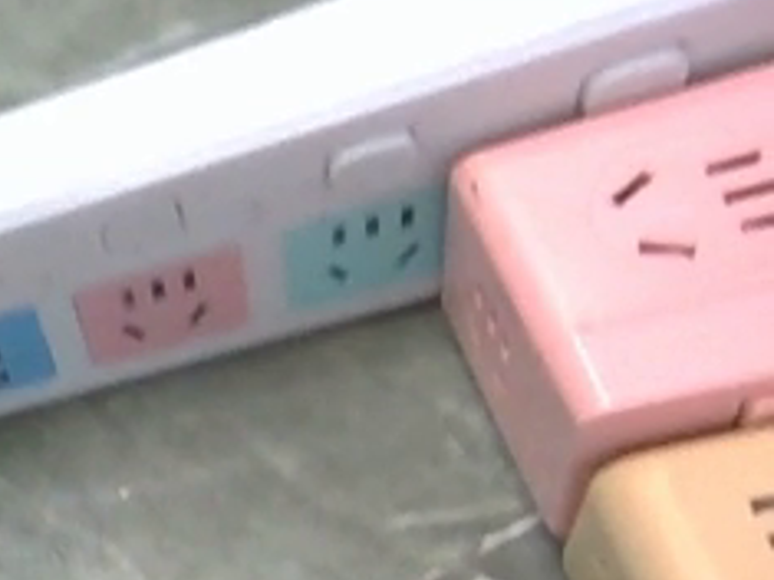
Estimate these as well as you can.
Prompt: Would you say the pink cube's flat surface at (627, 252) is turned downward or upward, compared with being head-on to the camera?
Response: up

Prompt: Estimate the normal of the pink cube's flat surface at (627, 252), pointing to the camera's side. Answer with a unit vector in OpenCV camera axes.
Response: (0.01, -0.48, -0.88)

